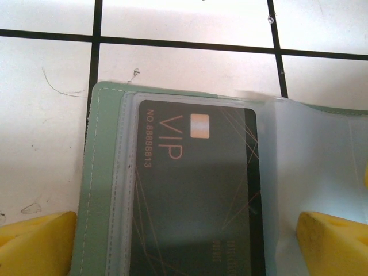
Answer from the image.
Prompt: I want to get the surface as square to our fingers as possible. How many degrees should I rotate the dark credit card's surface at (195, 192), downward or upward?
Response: turn it downward by 42°

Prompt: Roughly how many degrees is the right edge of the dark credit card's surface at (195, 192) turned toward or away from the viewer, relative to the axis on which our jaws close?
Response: away from the viewer by 11°

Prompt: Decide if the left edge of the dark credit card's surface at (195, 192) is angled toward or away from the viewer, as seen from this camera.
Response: toward the viewer

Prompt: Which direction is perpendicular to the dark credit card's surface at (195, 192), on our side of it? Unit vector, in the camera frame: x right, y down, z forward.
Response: x=0.19, y=-0.27, z=-0.94

